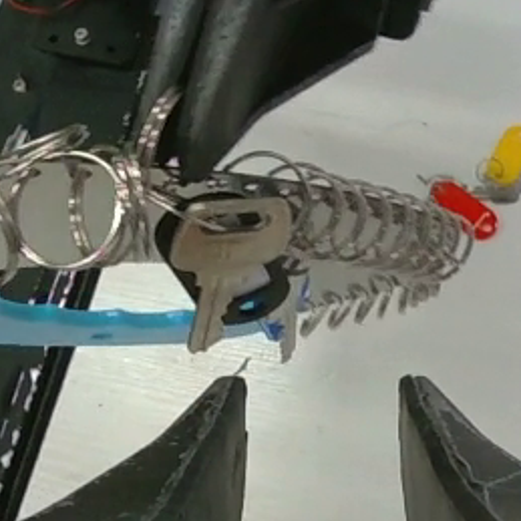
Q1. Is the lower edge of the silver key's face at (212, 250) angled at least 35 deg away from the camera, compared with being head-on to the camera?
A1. yes

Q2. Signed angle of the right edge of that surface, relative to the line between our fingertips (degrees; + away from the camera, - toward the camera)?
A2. 27

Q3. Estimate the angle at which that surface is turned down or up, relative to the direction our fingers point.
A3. 0 deg

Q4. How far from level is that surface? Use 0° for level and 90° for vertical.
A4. 73 deg

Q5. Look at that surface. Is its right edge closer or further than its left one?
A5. further

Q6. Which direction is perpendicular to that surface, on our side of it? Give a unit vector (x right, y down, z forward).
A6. x=0.41, y=0.66, z=-0.63

